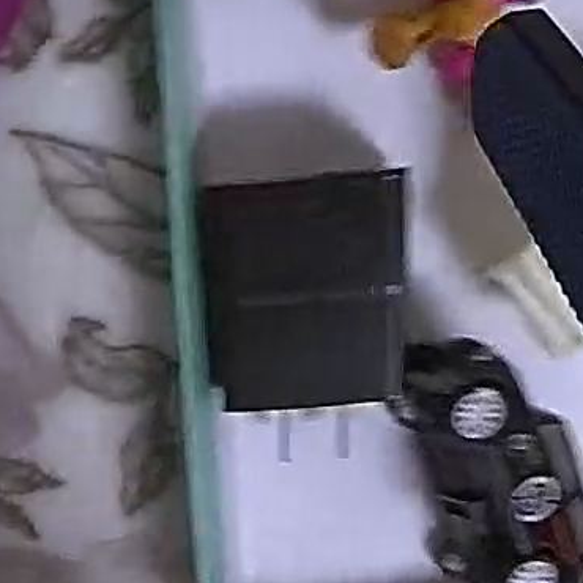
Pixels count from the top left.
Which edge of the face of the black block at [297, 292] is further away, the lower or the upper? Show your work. Normal (right, down, forward): [-0.02, 0.19, -0.98]
Result: Lower.
